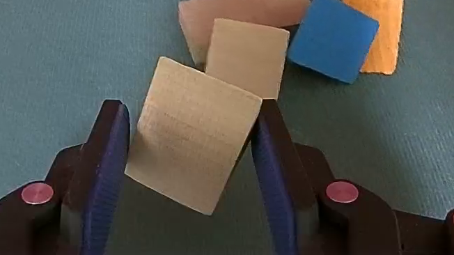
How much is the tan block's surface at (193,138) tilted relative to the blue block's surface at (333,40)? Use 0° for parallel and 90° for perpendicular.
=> 31°
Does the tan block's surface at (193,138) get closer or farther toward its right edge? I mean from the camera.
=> closer
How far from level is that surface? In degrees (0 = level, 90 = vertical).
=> 49°
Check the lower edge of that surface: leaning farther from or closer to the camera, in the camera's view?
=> farther
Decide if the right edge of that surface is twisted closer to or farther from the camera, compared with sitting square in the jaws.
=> closer
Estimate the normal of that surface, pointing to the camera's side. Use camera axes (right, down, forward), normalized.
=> [-0.25, 0.26, -0.93]
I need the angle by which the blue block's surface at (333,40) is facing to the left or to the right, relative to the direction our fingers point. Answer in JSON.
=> {"direction": "right", "degrees": 9}
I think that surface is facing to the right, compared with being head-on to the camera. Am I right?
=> yes
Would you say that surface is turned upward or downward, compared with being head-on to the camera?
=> down
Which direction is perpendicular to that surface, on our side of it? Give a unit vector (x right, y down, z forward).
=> [0.24, 0.46, -0.85]
